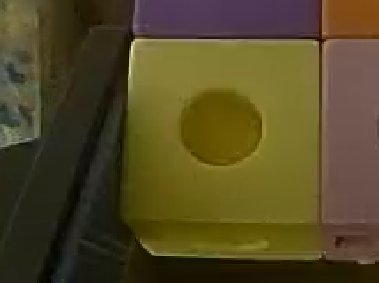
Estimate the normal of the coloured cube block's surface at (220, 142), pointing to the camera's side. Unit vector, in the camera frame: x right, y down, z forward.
(-0.13, -0.29, -0.95)
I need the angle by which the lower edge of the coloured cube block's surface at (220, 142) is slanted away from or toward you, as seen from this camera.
Toward by 17 deg
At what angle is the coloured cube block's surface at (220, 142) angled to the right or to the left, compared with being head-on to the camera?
Left by 6 deg
